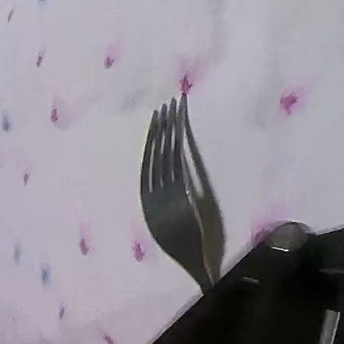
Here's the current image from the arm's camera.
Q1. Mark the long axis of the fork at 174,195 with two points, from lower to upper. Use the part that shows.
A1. 200,292 and 160,95

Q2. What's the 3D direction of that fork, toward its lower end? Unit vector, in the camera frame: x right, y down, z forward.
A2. x=0.12, y=0.94, z=-0.31

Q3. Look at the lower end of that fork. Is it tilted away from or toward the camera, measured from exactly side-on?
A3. Toward the camera

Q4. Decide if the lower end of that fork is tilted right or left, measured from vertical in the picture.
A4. Right

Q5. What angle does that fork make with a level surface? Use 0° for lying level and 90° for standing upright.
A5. 0 deg

